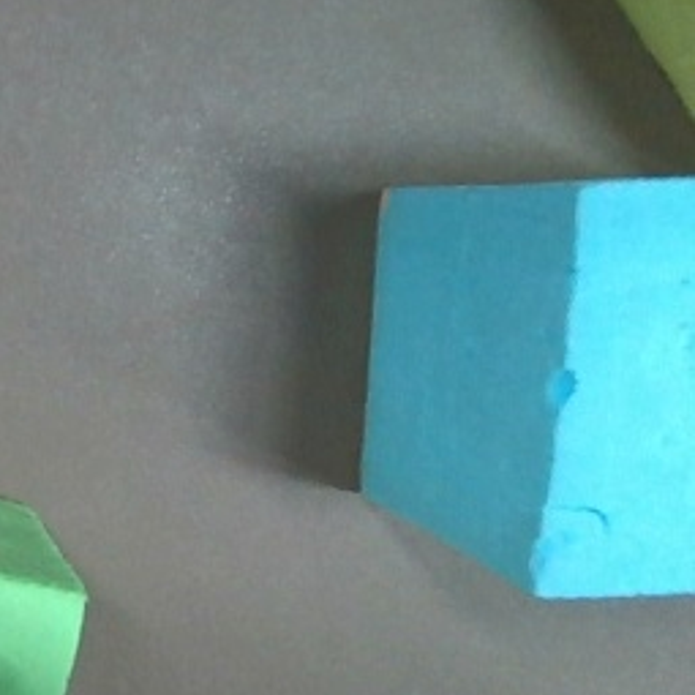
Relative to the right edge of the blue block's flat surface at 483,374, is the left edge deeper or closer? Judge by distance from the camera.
deeper
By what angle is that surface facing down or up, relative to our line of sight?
0 deg
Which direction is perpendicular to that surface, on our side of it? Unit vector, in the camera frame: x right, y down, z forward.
x=-0.91, y=-0.01, z=-0.42
